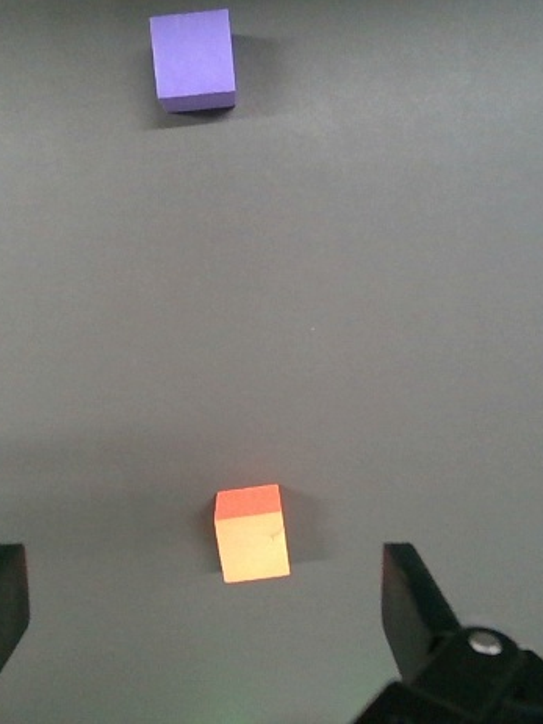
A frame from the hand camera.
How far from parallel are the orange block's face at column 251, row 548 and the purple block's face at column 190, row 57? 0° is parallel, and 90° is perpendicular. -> 4°
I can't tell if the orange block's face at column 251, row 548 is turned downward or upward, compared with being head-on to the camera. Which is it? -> downward
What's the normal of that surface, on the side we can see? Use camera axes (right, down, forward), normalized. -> (0.07, 0.18, -0.98)
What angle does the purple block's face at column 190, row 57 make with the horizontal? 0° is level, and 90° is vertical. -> 2°
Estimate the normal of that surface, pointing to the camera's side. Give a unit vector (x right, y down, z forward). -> (0.04, 0.24, -0.97)
